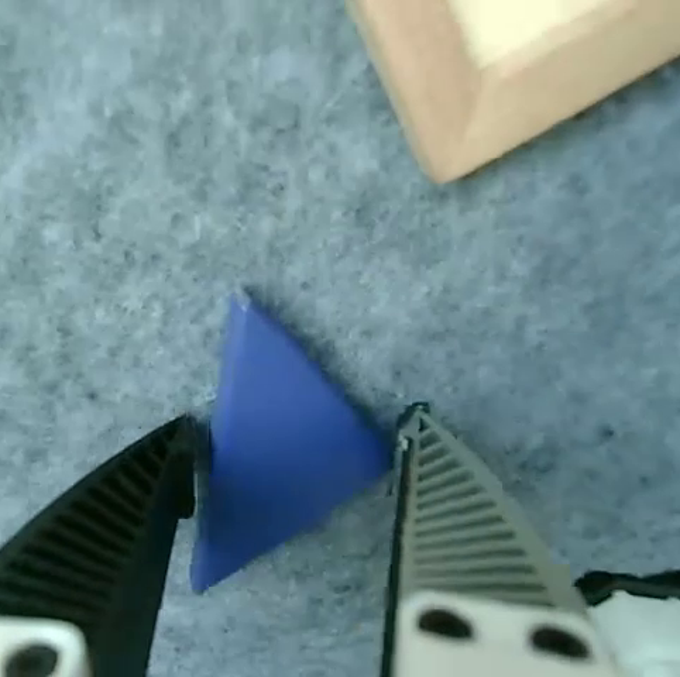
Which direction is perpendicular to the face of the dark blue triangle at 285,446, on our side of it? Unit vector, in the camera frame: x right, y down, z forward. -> x=0.29, y=0.42, z=-0.86
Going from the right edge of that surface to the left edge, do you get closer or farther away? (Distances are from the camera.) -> closer
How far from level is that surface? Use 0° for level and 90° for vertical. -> 6°
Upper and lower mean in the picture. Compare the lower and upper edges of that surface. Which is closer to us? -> upper
